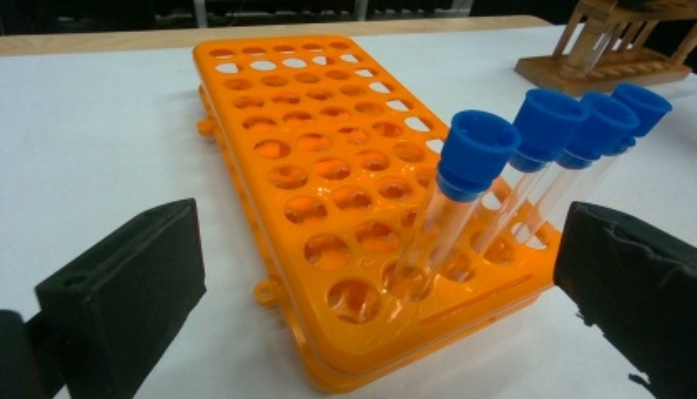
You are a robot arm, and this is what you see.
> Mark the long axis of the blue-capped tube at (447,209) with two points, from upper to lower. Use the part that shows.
(491,114) and (404,300)
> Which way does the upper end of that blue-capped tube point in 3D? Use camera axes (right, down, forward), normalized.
x=0.08, y=-0.64, z=-0.77
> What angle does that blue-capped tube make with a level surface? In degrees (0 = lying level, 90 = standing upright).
84 degrees
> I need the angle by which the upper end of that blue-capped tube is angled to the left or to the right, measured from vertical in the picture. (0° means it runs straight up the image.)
To the right by 25 degrees
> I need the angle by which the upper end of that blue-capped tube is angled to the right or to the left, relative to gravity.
0 degrees
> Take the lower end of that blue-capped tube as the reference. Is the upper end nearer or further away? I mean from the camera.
Nearer
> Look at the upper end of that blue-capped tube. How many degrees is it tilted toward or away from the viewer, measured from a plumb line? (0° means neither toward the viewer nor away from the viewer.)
Toward the viewer by 6 degrees
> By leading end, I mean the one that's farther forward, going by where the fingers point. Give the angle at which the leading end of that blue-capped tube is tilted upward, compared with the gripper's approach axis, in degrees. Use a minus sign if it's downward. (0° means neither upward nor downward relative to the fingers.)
-57
